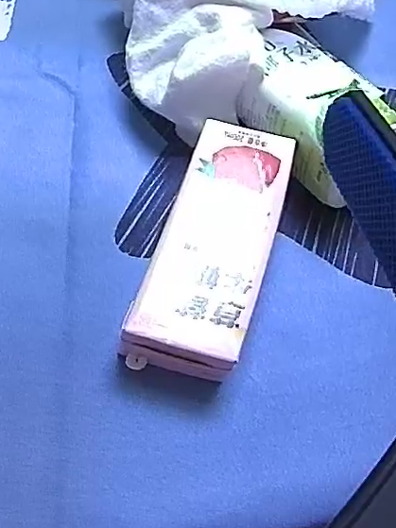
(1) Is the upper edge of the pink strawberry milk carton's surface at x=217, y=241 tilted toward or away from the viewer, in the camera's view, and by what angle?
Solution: 27 deg away from the viewer
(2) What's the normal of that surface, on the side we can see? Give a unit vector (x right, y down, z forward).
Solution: (0.13, -0.42, -0.90)
